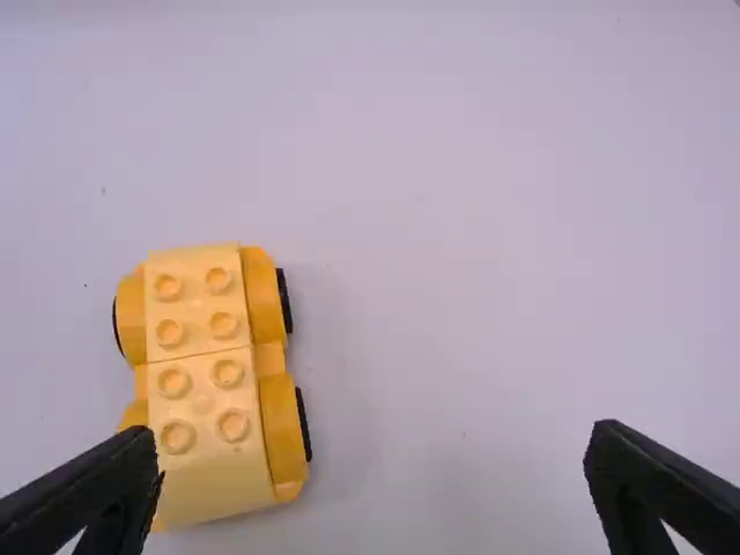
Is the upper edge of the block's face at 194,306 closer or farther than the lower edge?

Farther.

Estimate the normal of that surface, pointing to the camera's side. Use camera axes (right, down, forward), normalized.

(0.13, -0.45, -0.88)

